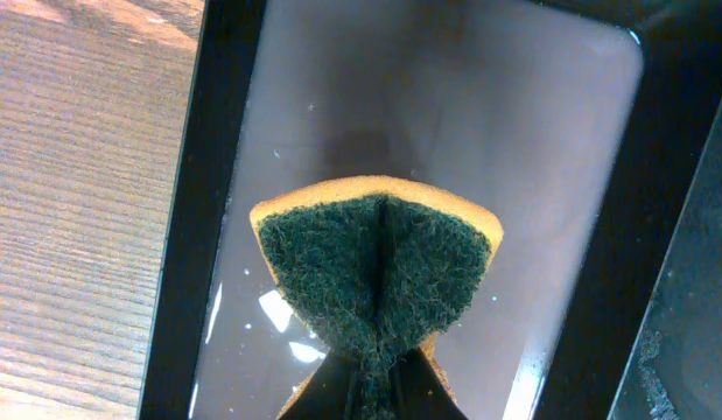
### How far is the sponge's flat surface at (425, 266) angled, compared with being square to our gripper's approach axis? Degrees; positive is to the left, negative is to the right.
4

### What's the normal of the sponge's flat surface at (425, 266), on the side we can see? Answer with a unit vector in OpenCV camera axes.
x=-0.09, y=-0.16, z=-0.98

